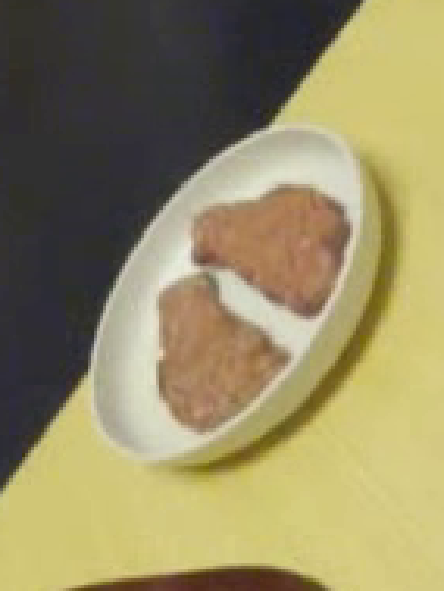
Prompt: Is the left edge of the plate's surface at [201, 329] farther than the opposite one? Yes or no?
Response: yes

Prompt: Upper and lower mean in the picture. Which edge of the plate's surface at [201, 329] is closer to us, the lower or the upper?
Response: lower

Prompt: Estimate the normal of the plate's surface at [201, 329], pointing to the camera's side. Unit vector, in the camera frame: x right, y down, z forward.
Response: (-0.73, -0.41, -0.54)

